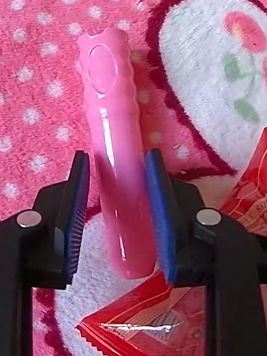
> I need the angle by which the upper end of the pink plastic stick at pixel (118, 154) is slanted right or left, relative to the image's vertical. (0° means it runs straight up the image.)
Left by 7°
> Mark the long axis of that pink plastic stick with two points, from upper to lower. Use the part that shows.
(102, 29) and (134, 278)
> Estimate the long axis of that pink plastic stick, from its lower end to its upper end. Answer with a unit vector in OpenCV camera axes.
[-0.13, -0.99, -0.03]
